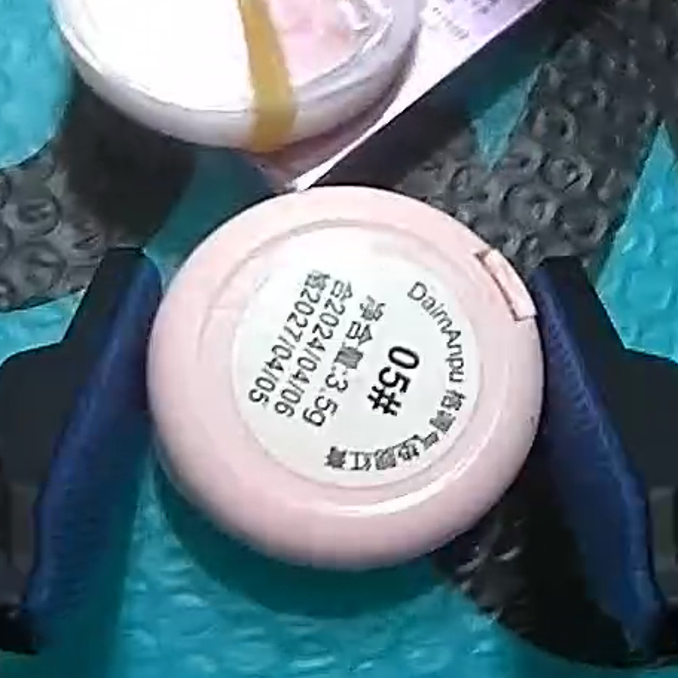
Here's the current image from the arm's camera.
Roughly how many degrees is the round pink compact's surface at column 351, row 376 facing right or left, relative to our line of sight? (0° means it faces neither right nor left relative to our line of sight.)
5 degrees right
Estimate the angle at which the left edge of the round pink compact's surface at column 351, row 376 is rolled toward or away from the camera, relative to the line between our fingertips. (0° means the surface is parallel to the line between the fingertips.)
3 degrees toward the camera
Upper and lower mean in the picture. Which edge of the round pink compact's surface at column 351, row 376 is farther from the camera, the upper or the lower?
the upper edge
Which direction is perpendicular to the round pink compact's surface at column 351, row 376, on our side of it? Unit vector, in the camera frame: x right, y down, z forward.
[0.07, -0.26, -0.96]
